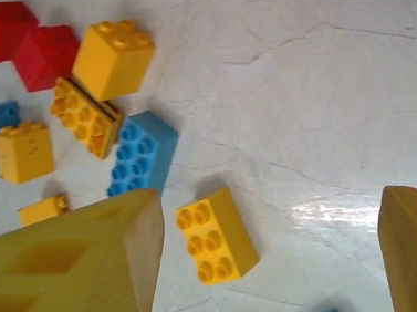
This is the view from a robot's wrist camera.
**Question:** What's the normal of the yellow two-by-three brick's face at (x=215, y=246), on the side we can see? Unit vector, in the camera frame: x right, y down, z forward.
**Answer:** (-0.60, 0.26, -0.75)

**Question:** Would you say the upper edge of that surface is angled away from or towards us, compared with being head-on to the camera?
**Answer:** towards

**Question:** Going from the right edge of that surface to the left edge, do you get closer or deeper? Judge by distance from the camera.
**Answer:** deeper

